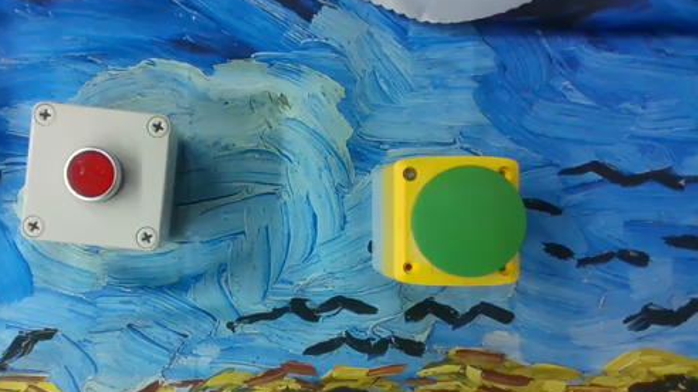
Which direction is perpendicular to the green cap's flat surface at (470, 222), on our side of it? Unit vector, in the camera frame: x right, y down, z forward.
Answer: (0.13, -0.04, -0.99)
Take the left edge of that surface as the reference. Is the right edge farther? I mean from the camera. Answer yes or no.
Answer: Yes
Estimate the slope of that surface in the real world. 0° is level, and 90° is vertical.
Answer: 3°
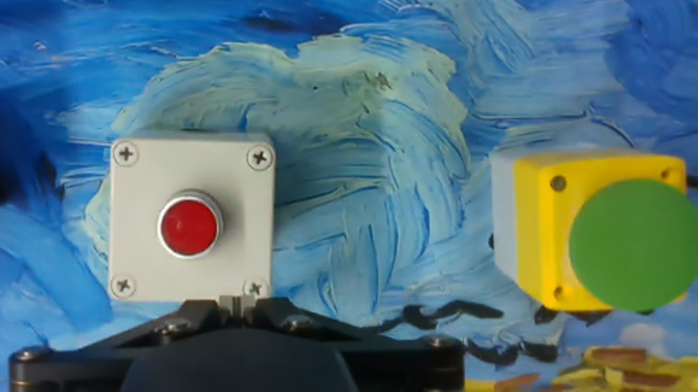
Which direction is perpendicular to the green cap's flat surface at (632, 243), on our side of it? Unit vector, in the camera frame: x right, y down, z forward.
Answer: (0.08, 0.20, -0.98)
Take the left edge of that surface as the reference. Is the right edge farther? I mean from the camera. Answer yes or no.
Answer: Yes
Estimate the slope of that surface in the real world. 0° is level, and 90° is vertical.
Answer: 5°
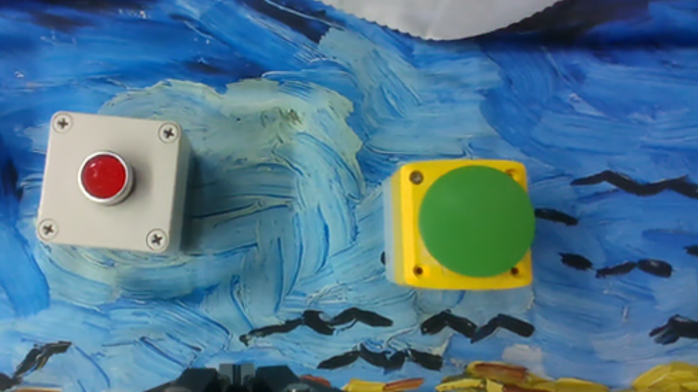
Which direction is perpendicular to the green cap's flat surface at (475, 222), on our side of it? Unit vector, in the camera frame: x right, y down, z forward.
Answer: (0.07, -0.13, -0.99)
